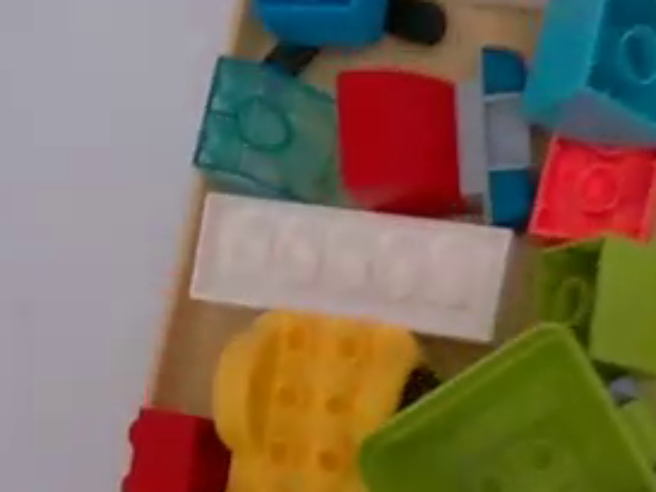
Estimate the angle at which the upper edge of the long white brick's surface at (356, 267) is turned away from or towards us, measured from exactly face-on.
4 deg away
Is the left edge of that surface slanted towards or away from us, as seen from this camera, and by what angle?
24 deg away
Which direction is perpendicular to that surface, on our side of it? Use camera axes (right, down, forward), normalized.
x=-0.43, y=-0.08, z=-0.90
